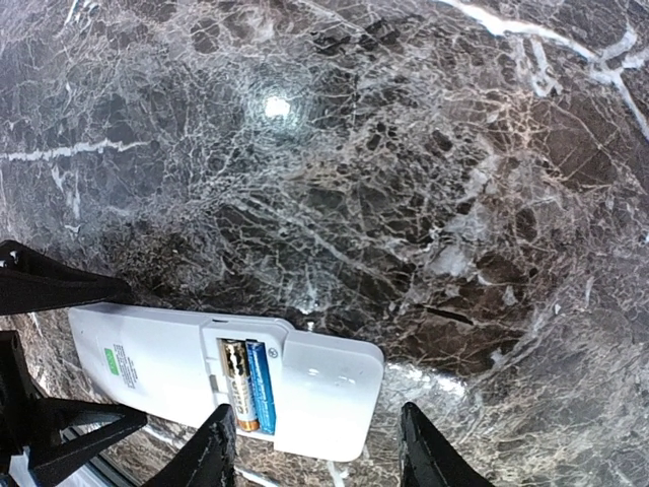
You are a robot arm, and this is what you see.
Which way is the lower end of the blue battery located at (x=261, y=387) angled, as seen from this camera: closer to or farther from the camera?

farther from the camera

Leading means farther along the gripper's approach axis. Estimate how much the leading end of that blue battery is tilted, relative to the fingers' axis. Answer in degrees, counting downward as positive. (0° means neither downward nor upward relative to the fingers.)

-72

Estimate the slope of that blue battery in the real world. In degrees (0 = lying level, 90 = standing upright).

0°

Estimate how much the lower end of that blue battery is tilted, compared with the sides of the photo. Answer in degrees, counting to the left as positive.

-9

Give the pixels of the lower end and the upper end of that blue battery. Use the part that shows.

(x=269, y=434) and (x=254, y=340)

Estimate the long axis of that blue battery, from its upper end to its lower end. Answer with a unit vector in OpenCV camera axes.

[0.07, 0.99, 0.13]

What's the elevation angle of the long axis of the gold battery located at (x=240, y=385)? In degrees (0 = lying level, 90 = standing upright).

0°

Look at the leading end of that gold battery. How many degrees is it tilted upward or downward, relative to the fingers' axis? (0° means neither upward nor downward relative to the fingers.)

upward by 73°

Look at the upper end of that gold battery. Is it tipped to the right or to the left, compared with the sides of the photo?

to the left

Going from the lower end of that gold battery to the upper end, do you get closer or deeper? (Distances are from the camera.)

closer

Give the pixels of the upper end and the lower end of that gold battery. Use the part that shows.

(x=232, y=339) and (x=249, y=431)

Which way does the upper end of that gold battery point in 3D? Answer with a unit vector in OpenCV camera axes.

[-0.07, -0.99, -0.14]

